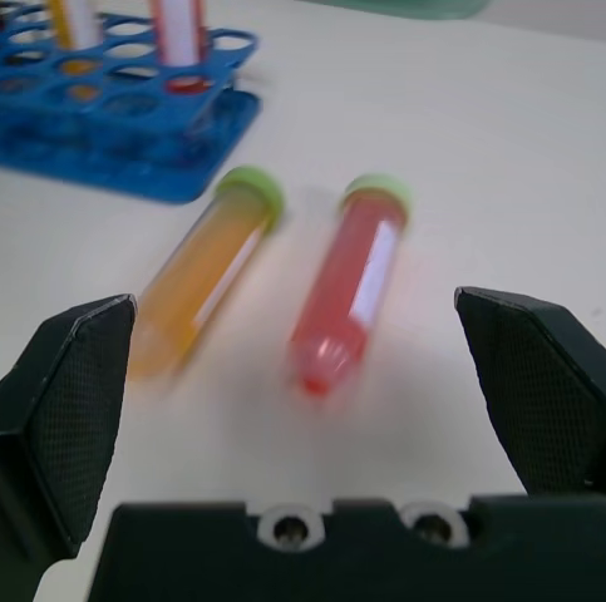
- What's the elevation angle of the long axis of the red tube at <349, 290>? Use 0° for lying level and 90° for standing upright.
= 3°
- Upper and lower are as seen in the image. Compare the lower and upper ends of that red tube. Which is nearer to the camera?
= the lower end
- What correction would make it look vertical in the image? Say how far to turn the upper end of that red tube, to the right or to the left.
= turn it to the left by 21°
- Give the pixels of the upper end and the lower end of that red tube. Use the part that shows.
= <390, 182> and <309, 394>
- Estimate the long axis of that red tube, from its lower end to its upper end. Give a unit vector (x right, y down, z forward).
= x=0.32, y=-0.72, z=0.62
